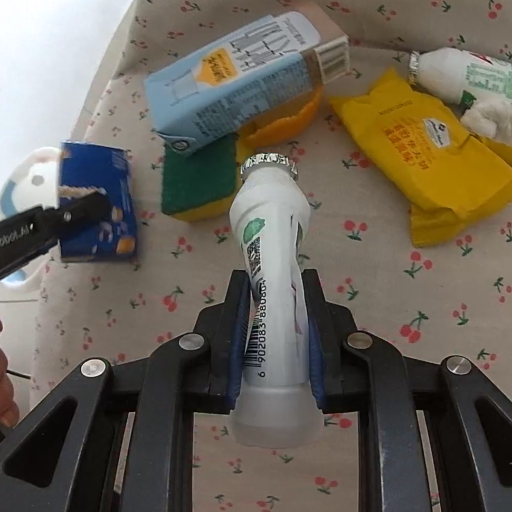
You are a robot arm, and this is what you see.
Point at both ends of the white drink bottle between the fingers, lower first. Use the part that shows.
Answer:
(284, 448) and (267, 153)
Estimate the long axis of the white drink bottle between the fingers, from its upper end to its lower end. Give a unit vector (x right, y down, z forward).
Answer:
x=0.02, y=0.88, z=-0.47
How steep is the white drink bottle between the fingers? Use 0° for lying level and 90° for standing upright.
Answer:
13 degrees
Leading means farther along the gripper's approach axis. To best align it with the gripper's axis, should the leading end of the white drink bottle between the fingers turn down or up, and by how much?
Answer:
turn it 37 degrees down
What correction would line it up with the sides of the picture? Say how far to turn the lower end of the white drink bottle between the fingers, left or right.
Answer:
turn it 3 degrees left
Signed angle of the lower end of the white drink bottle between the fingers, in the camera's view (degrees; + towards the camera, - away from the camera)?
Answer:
25
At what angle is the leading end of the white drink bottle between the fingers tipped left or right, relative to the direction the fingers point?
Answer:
4 degrees left
